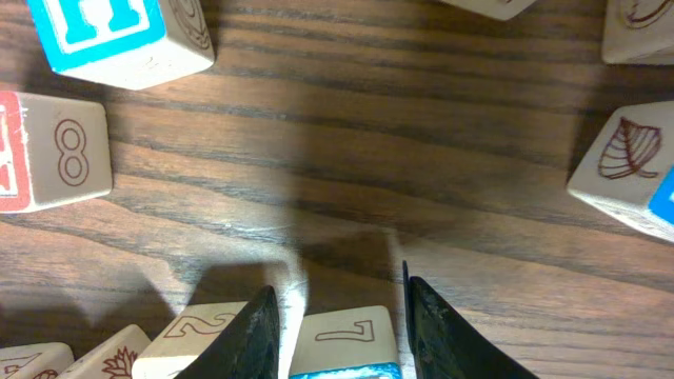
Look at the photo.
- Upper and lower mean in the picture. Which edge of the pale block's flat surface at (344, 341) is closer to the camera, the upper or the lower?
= the lower edge
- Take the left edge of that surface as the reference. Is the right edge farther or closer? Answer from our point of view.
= closer
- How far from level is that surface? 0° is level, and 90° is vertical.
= 88°
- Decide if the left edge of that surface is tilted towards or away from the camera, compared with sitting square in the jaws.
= away from the camera
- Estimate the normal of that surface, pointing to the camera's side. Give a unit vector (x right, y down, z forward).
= [-0.13, -0.98, -0.17]
